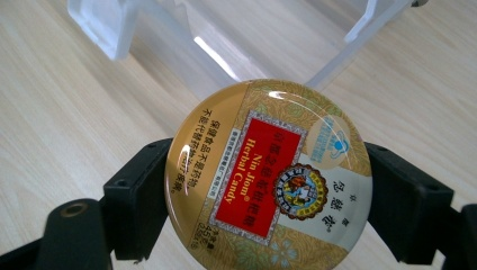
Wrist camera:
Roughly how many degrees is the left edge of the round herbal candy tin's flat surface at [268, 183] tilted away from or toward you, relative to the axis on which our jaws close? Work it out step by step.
Normal (right, down, forward): x=-0.01, y=-0.13, z=-0.99
Line between the fingertips: x=1.00, y=0.01, z=0.01
Result: away by 1°
